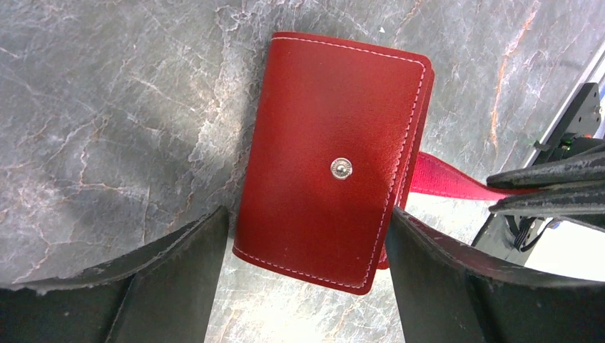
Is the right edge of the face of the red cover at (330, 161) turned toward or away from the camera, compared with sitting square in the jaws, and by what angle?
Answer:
toward the camera by 10°
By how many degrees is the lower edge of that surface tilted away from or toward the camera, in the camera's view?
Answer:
away from the camera by 2°
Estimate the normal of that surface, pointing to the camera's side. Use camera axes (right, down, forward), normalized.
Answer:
x=-0.19, y=0.07, z=-0.98
